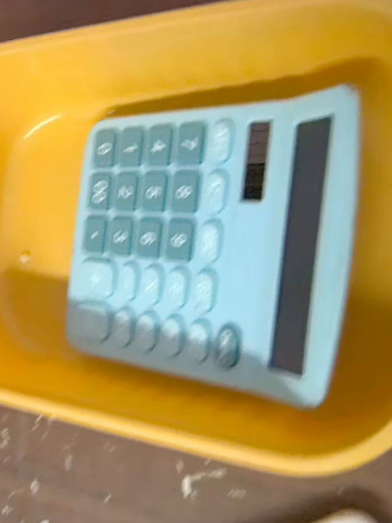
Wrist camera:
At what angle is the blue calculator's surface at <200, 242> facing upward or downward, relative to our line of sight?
up by 8 deg
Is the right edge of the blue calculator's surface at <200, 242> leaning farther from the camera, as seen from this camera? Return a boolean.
false
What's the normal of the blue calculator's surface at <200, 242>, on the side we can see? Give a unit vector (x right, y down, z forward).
[-0.45, -0.10, -0.89]
